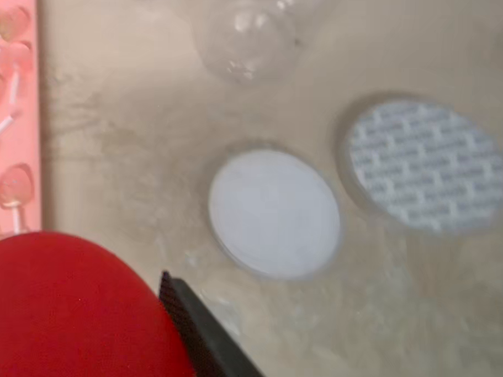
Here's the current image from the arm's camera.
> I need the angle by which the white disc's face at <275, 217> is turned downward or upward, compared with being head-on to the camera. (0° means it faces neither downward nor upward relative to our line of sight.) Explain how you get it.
Normal (right, down, forward): (0.17, -0.19, -0.97)
Result: upward by 8°
